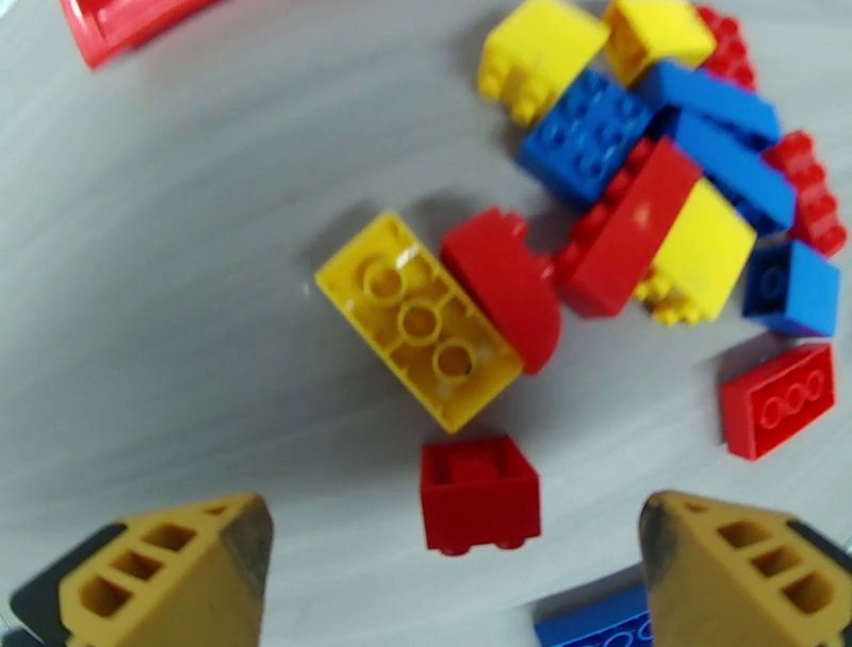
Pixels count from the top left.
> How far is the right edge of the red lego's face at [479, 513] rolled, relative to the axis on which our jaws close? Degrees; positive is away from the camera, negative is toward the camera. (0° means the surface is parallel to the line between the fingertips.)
2
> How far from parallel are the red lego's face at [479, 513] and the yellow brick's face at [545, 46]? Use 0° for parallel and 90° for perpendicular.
1°
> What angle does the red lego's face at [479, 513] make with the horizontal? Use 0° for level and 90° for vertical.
1°
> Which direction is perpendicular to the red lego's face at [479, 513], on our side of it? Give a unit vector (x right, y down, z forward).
x=0.00, y=0.00, z=-1.00
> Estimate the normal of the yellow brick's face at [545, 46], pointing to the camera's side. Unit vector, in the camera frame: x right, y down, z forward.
x=0.00, y=-0.02, z=-1.00
